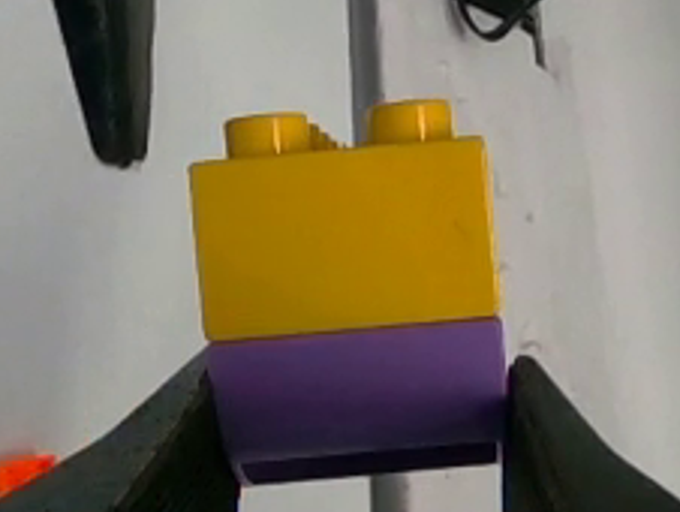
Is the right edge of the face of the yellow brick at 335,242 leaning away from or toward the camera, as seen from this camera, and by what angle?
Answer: Toward by 3 degrees.
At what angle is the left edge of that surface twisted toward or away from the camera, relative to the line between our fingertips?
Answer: Toward by 2 degrees.
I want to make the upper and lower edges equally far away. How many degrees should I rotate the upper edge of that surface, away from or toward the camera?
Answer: Turn it away from the camera by 3 degrees.
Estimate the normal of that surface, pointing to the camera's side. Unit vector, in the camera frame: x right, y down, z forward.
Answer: (-0.04, 0.06, -1.00)
